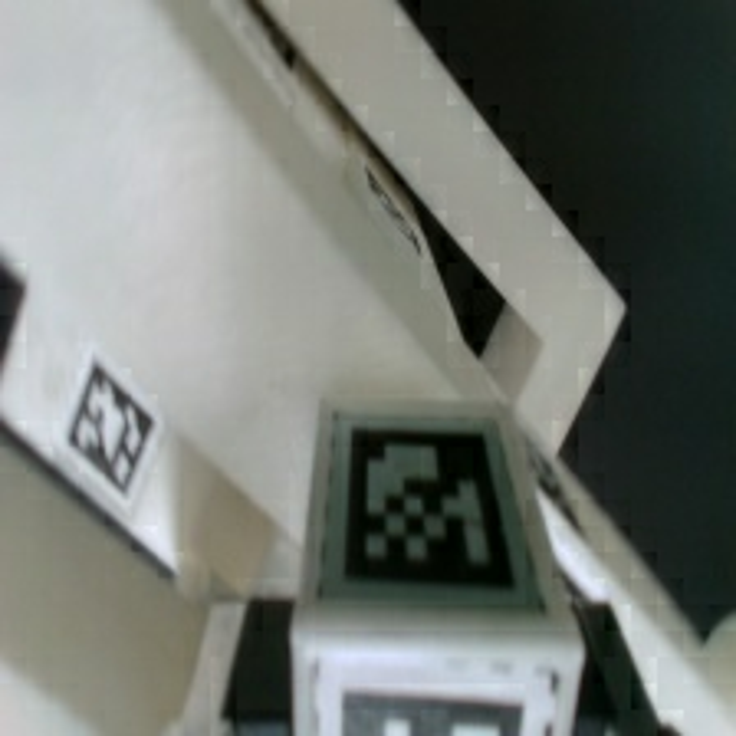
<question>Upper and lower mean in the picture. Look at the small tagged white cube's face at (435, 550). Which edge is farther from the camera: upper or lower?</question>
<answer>the upper edge</answer>
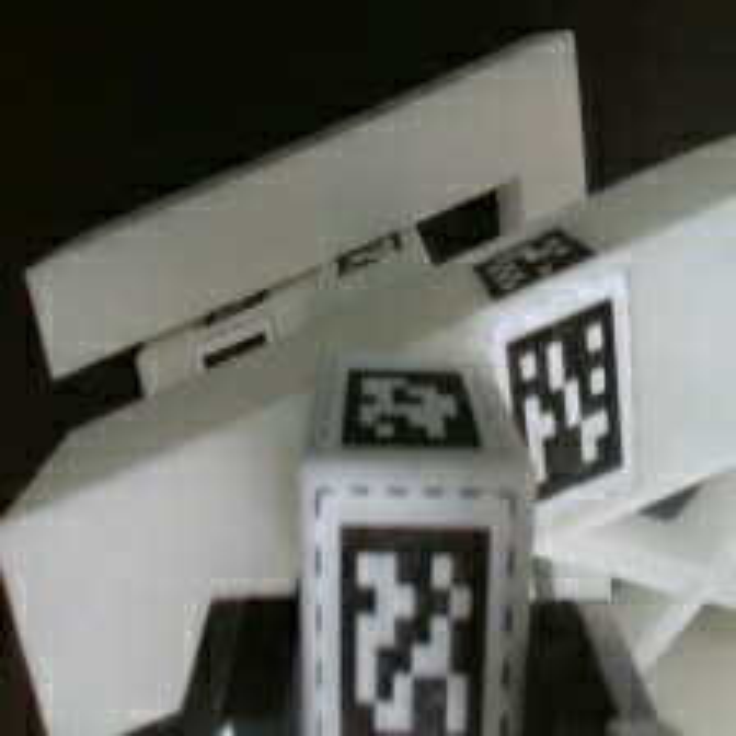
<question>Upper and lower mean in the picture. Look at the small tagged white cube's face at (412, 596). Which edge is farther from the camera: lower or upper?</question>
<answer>the lower edge</answer>
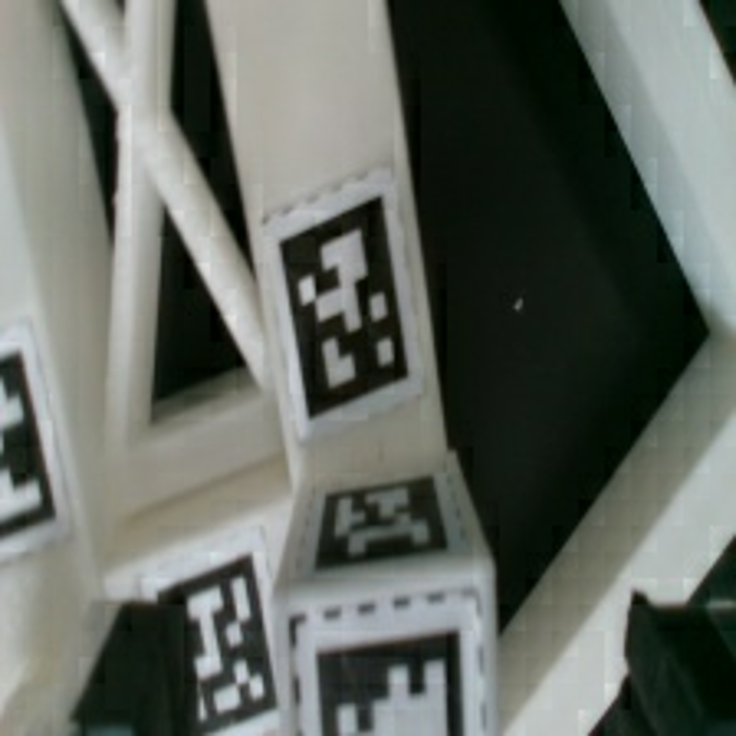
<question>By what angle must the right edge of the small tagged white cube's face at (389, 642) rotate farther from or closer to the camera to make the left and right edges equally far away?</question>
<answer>0°</answer>
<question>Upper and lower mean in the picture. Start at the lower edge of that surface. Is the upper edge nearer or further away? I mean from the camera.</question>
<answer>nearer</answer>
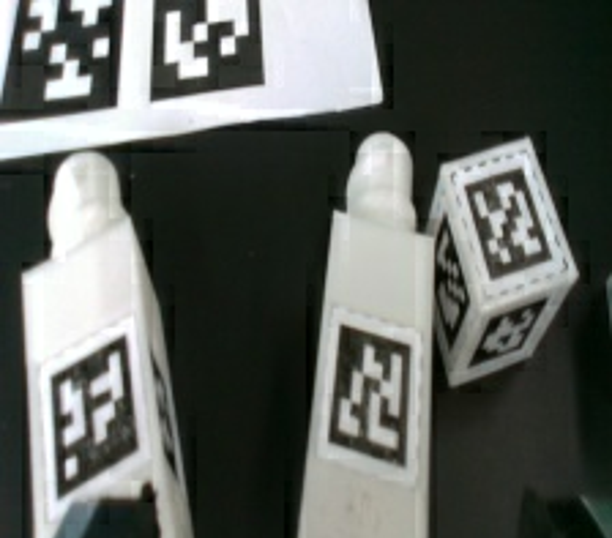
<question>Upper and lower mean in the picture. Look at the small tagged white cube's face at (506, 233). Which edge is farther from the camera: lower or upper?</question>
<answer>the upper edge</answer>
